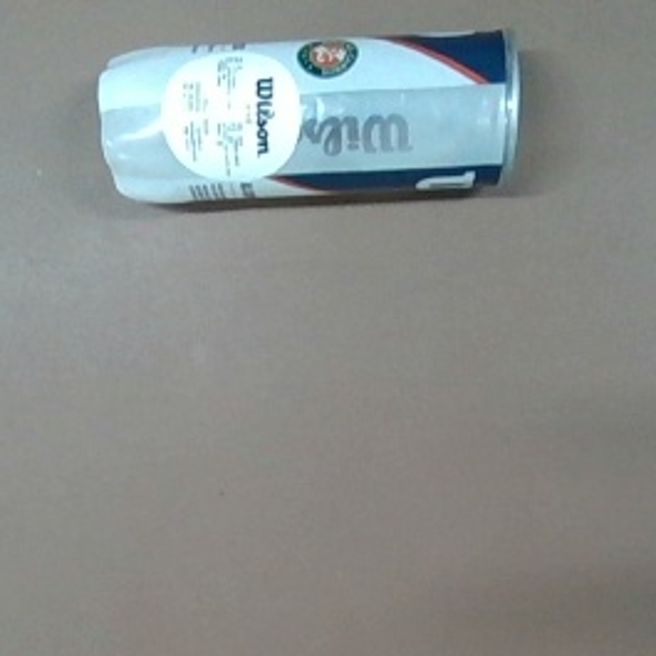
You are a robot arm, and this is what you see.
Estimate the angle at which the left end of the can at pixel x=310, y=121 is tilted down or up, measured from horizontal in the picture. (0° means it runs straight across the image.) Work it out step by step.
Ends: left x=101, y=127; right x=518, y=117
Result: 1 degree down

